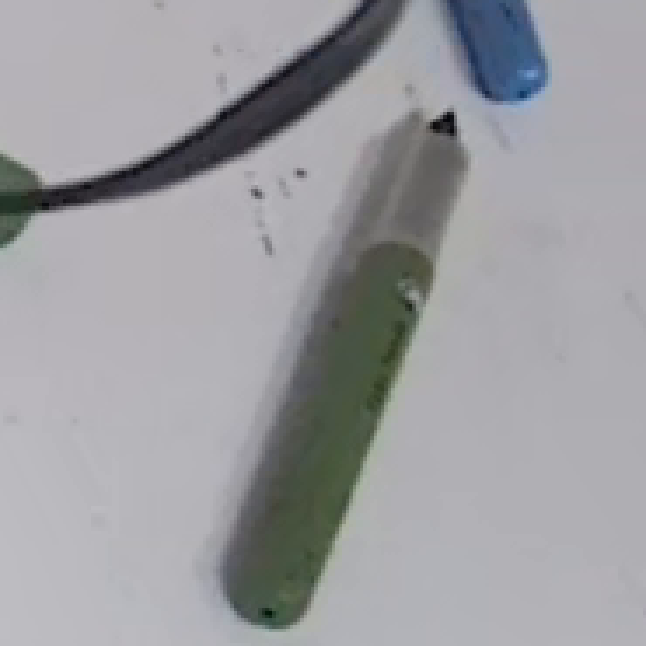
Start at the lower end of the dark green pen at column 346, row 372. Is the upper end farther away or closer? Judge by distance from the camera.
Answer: farther away
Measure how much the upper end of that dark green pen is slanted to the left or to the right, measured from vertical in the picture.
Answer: to the right by 21 deg
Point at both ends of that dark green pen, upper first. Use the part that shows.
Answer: column 443, row 113 and column 252, row 622
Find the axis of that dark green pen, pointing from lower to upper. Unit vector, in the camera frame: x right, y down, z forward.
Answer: x=0.23, y=-0.64, z=0.73
